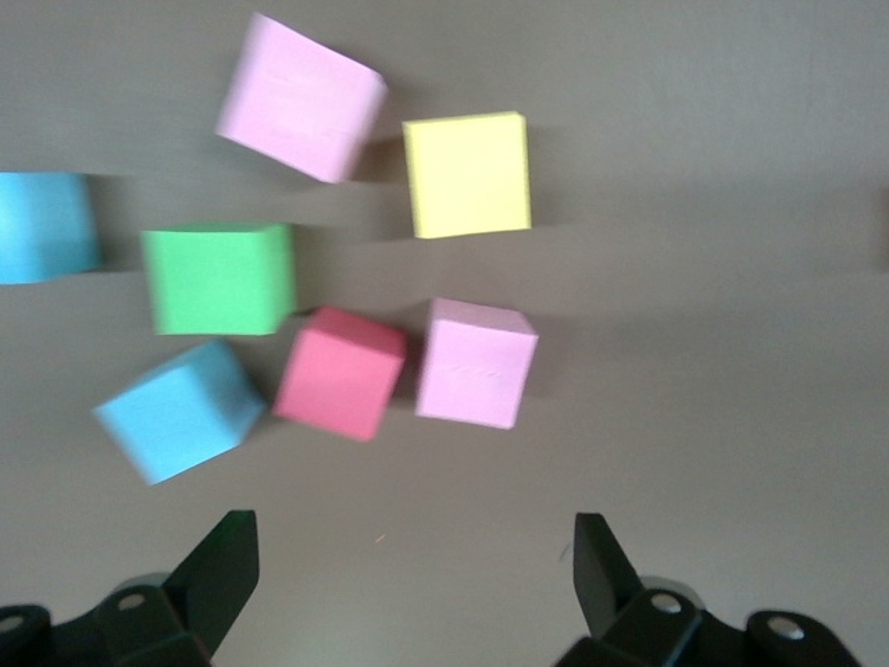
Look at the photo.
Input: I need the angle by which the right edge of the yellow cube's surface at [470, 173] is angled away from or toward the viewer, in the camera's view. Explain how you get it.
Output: Normal (right, down, forward): (0.04, 0.29, -0.96)
Result: Away by 5 degrees
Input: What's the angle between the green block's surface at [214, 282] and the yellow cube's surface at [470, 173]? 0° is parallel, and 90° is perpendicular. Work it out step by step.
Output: Normal (right, down, forward): (0.05, 0.28, -0.96)
Other normal: (0.04, 0.29, -0.96)
Result: 1 degree
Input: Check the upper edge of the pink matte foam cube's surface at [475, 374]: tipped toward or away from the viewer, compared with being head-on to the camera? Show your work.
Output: Normal (right, down, forward): (0.05, 0.28, -0.96)
Result: Toward
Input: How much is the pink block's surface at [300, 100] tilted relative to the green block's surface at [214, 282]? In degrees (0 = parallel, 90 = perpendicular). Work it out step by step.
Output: Normal (right, down, forward): (0.06, 0.28, -0.96)
Other normal: (0.05, 0.28, -0.96)
Result: 1 degree
